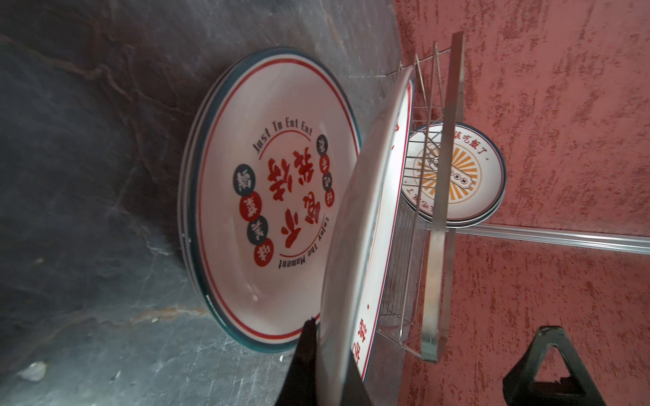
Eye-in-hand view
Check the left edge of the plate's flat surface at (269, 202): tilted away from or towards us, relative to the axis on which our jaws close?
Towards.

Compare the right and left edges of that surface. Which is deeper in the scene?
Right.

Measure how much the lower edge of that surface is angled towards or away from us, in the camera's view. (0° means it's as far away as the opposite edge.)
Away by 6°.

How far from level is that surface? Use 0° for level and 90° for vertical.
1°.

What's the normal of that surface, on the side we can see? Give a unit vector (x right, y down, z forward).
(0.85, 0.07, -0.52)

